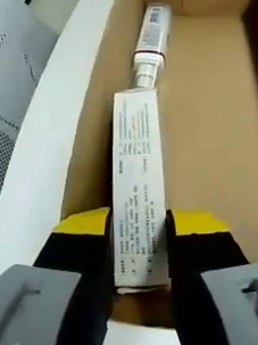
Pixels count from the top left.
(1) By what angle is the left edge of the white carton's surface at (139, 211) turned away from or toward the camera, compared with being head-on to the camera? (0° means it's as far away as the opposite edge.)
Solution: away by 7 degrees
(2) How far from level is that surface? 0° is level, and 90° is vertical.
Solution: 2 degrees
